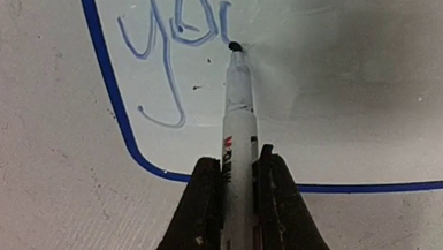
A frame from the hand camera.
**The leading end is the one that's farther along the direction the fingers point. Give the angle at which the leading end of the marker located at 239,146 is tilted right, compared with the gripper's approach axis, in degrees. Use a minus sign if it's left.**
0

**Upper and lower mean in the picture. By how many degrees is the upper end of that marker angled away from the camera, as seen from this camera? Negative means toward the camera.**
48

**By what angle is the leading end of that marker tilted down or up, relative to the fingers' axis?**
down by 6 degrees

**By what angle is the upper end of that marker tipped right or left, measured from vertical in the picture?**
left by 1 degree

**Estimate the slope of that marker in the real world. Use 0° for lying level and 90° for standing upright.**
34 degrees

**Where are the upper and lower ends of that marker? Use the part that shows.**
237,43 and 240,249

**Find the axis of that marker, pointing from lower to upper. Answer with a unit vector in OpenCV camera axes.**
[0.03, -0.68, 0.74]

